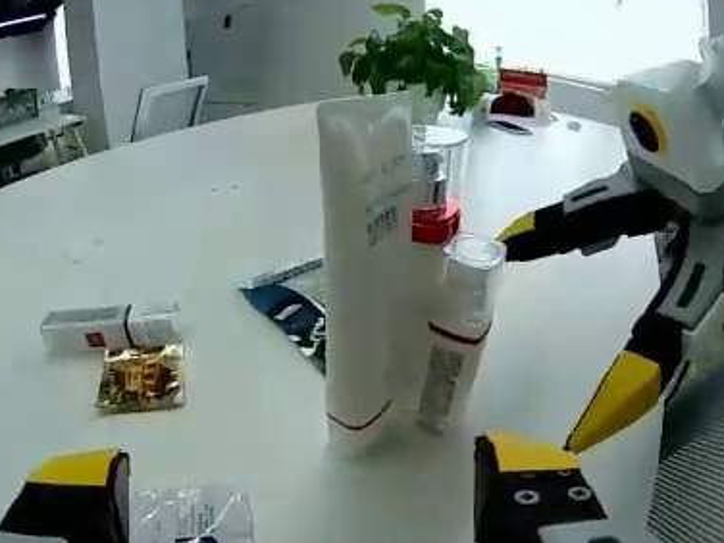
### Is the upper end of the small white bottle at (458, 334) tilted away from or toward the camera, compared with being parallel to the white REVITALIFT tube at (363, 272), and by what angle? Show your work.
Ends: upper (477, 235); lower (432, 432)
Axis, lower to upper (right, down, forward): x=0.03, y=-0.87, z=-0.50
Other ends: upper (365, 92); lower (352, 451)
Other axis, lower to upper: x=0.03, y=-0.87, z=-0.49
Result: 1° toward the camera

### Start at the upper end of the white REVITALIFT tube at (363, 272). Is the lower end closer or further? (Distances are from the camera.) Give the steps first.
Ends: lower (352, 451); upper (365, 92)
Axis, upper to lower (right, down, forward): x=-0.03, y=0.87, z=0.49
Result: further

